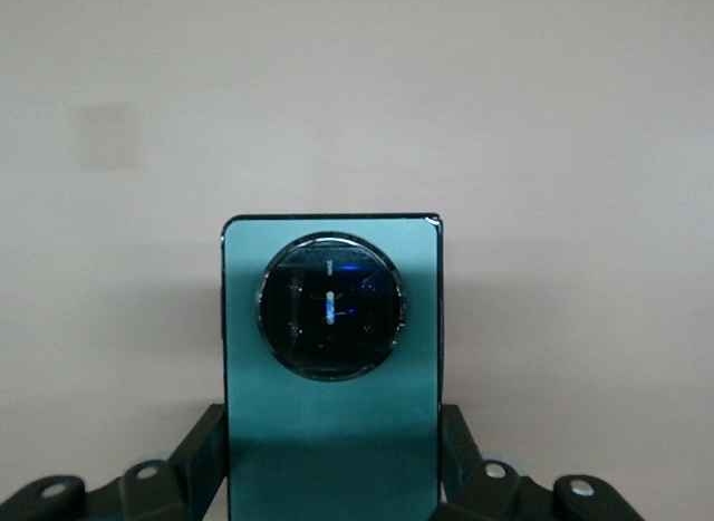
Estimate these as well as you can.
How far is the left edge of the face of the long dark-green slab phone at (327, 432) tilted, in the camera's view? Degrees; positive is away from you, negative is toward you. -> 4
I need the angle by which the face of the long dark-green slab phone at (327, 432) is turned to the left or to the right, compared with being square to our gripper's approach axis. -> To the right by 1°
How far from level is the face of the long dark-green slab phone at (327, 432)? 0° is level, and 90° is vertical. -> 2°
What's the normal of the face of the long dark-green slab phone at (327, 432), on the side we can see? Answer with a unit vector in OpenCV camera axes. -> (0.00, 0.04, -1.00)
